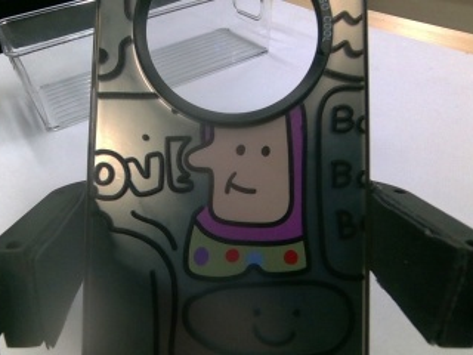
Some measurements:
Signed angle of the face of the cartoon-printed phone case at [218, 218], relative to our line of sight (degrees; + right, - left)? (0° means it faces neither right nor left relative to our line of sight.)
3
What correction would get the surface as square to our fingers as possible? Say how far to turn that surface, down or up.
Turn it 20 degrees down
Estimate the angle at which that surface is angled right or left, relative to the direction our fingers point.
2 degrees left
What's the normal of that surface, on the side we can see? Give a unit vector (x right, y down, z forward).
[0.10, -0.03, -0.99]
